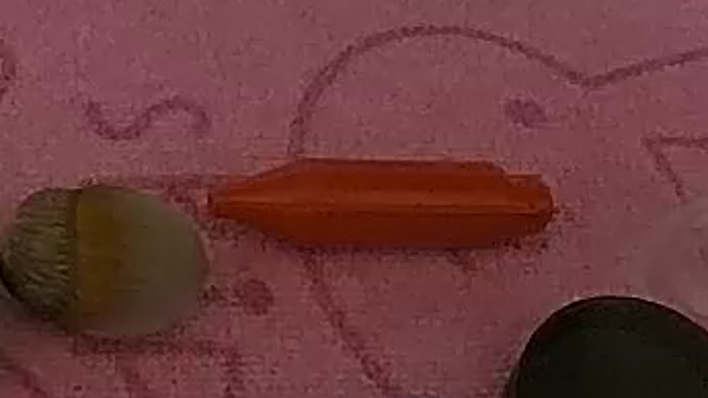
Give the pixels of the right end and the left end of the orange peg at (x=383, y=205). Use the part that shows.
(x=555, y=208) and (x=210, y=202)
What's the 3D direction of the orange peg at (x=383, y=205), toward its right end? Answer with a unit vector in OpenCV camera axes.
(0.96, 0.02, 0.27)
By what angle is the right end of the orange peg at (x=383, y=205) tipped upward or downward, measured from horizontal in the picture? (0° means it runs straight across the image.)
Down by 1 deg
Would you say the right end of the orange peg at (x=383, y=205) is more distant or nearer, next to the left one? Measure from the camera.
More distant
